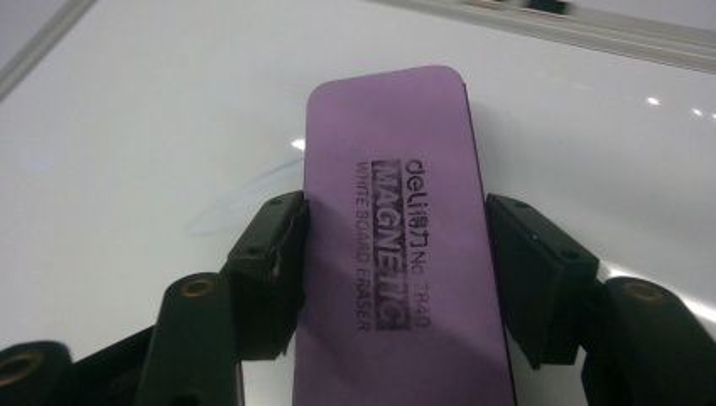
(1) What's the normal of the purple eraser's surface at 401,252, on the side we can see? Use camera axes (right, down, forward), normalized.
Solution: (-0.17, -0.33, -0.93)
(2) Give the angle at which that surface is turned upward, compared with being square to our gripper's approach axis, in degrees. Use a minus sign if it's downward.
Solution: 38
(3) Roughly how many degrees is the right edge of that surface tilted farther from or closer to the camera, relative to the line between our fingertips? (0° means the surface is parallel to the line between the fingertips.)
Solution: Closer to the camera by 10°.
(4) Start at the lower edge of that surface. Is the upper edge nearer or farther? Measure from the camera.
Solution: Farther.
